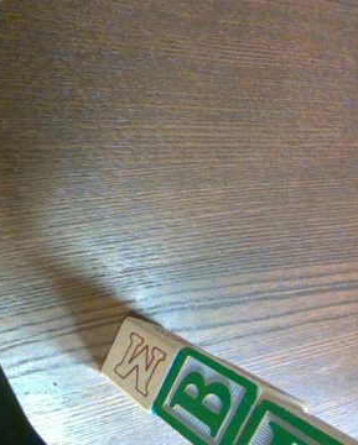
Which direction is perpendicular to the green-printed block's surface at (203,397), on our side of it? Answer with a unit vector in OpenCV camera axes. [-0.48, -0.34, -0.81]
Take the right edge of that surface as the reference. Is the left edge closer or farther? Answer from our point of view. Farther.
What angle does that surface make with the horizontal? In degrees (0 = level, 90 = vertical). 83°.
